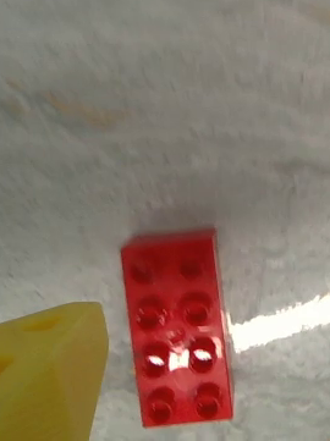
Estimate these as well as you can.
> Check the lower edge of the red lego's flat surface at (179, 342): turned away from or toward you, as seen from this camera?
away from me
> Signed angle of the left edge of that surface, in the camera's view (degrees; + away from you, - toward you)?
7
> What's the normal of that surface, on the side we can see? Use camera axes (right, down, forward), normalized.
x=-0.14, y=0.17, z=-0.98
